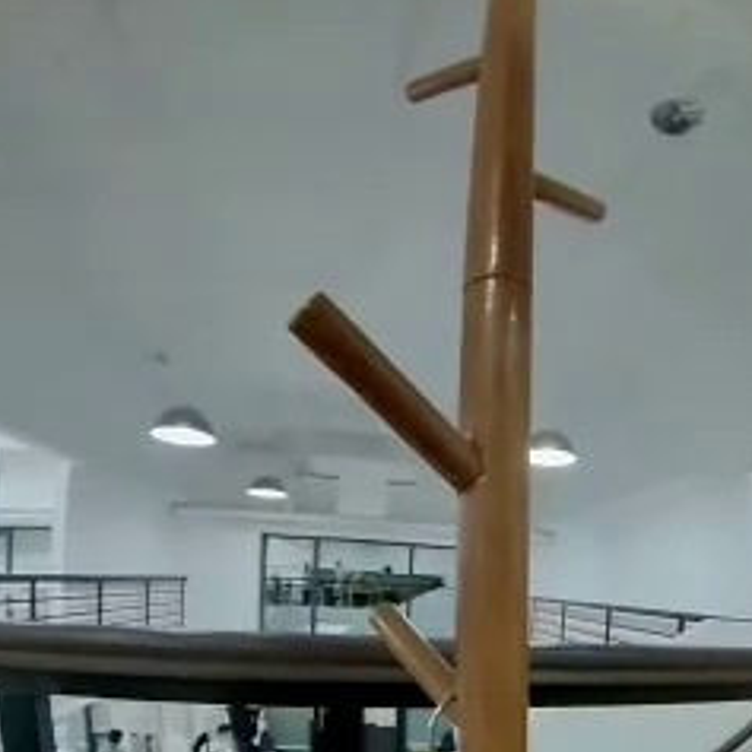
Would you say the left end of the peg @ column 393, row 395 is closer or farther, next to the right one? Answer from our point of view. Closer
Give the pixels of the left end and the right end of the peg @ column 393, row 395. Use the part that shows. column 302, row 306 and column 477, row 480
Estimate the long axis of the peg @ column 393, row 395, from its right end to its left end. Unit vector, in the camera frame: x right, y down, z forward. [-0.69, -0.69, -0.22]
